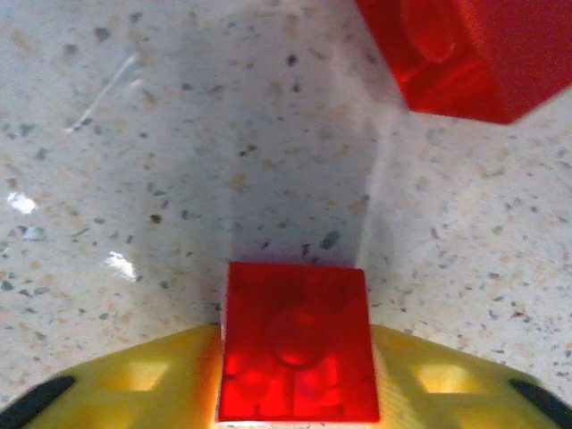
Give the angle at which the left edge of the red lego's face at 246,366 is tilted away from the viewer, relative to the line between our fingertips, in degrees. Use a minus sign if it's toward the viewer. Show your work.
Normal (right, down, forward): x=0.11, y=-0.37, z=-0.92
Line between the fingertips: x=1.00, y=0.00, z=-0.02
Result: -7
